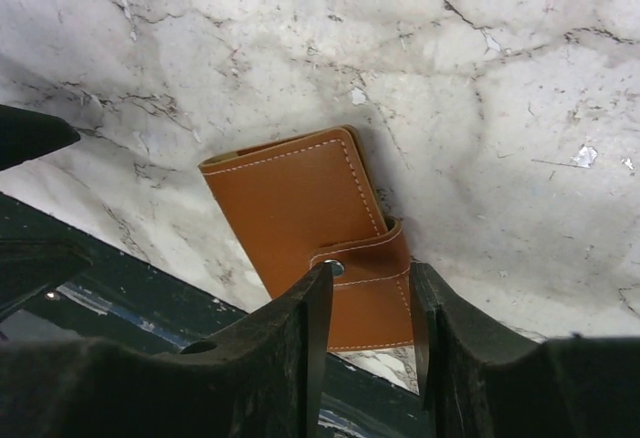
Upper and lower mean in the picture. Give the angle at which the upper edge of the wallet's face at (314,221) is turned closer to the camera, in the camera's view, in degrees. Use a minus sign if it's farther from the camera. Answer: 32
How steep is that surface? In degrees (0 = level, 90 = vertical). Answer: 3°.
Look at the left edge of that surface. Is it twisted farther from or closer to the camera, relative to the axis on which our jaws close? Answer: Farther.
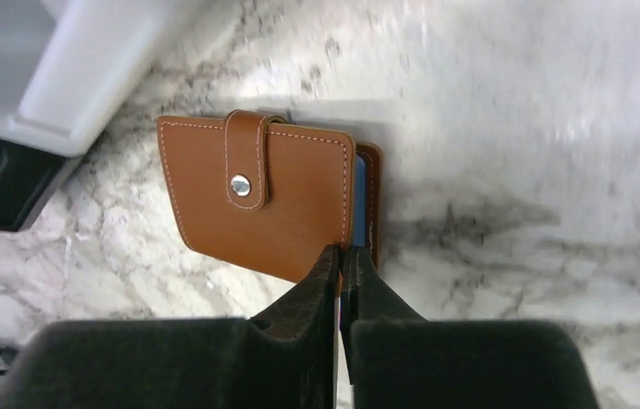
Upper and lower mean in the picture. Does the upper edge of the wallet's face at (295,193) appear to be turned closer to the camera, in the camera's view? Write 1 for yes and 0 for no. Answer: 1
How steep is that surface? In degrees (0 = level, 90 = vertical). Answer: 1°.
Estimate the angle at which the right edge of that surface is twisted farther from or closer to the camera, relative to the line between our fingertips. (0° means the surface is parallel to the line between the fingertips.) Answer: Closer by 24°.
